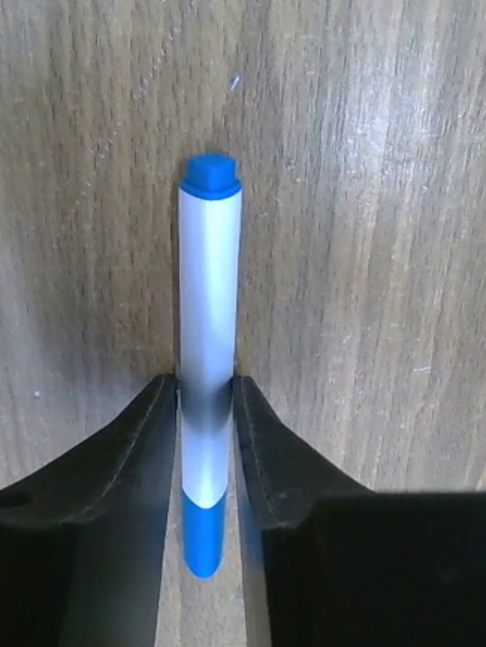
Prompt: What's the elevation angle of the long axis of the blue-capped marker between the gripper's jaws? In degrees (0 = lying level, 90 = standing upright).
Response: 1°

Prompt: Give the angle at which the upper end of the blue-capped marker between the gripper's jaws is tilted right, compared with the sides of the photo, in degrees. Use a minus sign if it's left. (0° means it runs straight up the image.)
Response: 1

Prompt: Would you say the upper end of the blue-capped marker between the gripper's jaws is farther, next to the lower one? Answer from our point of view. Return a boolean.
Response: false

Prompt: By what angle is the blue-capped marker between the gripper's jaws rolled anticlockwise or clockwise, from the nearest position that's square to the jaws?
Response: clockwise by 3°

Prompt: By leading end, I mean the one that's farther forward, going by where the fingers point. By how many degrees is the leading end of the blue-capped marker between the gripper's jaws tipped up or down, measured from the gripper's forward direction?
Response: up by 68°

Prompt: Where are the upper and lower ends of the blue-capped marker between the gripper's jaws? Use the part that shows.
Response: [211, 154] and [201, 577]

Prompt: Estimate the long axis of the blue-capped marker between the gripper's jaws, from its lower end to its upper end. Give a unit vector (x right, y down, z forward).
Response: x=0.05, y=-0.88, z=-0.48

